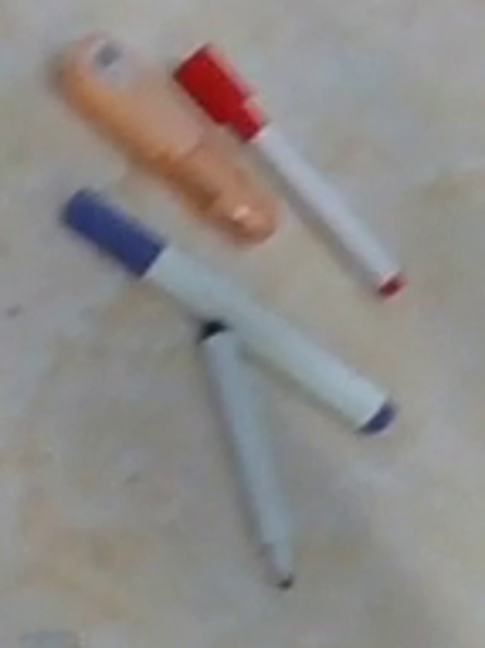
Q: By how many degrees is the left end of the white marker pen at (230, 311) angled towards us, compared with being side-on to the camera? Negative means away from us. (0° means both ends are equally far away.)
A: 16
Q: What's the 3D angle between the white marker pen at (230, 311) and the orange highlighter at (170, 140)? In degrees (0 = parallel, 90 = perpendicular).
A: 9°
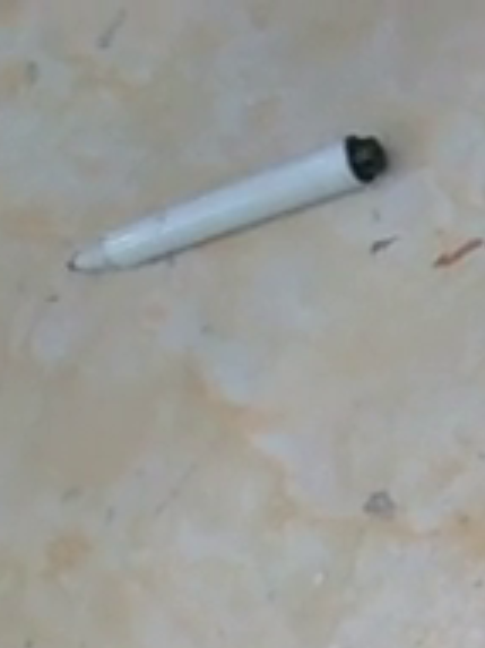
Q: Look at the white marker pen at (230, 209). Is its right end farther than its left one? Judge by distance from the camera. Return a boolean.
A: False
